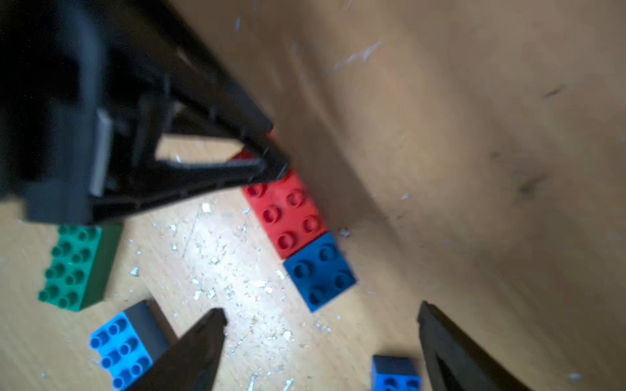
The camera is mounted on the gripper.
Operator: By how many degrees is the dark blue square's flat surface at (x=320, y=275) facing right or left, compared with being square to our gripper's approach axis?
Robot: 3 degrees right
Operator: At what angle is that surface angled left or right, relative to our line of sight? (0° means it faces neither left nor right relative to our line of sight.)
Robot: 4 degrees right
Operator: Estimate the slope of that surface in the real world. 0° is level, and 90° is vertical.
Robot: 5 degrees
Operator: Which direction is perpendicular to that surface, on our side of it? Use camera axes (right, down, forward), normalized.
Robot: [0.04, 0.01, -1.00]
